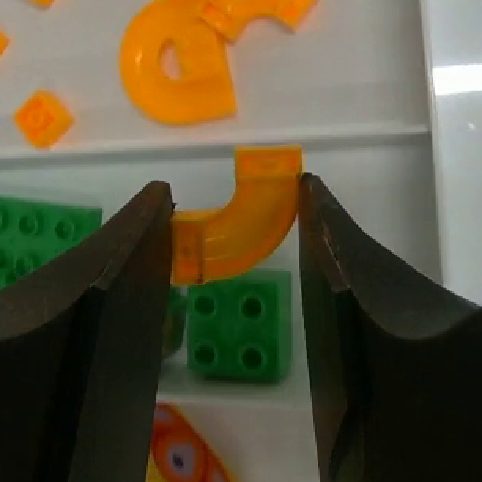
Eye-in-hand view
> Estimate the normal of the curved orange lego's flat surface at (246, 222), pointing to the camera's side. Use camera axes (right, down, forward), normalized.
x=0.00, y=0.20, z=-0.98
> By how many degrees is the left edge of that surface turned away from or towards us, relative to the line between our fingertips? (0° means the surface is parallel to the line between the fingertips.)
towards us by 2°
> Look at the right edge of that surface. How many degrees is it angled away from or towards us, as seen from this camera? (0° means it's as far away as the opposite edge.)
away from us by 1°
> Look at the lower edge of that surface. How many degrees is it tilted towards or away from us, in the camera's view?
away from us by 10°
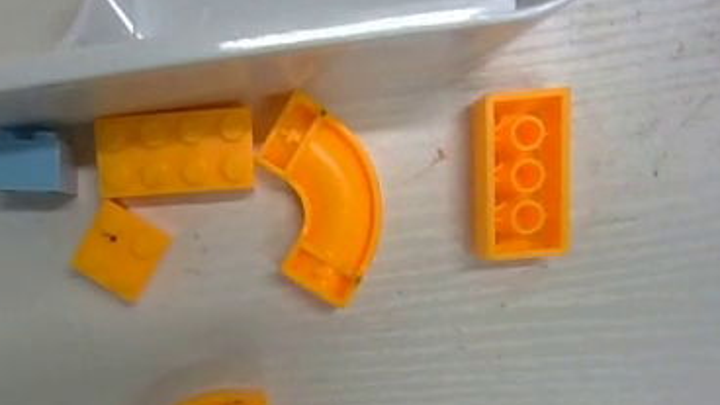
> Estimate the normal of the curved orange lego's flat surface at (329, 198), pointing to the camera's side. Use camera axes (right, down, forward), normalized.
x=0.22, y=0.01, z=-0.97
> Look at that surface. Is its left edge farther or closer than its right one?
closer
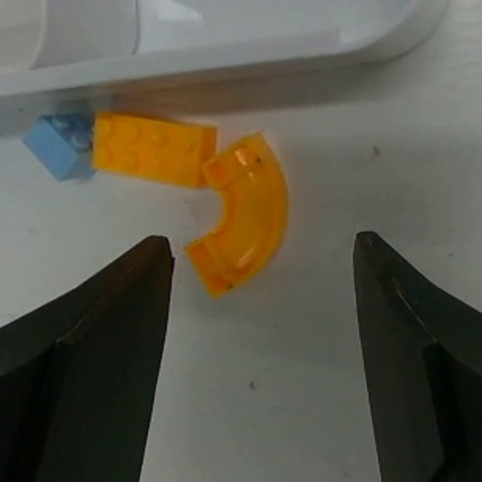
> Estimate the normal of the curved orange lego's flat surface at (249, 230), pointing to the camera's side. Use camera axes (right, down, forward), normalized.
x=-0.29, y=0.28, z=-0.92
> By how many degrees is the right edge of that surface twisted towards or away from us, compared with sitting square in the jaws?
towards us by 13°
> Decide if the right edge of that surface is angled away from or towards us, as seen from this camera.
towards us
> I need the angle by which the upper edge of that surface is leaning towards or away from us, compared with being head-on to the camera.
towards us by 16°
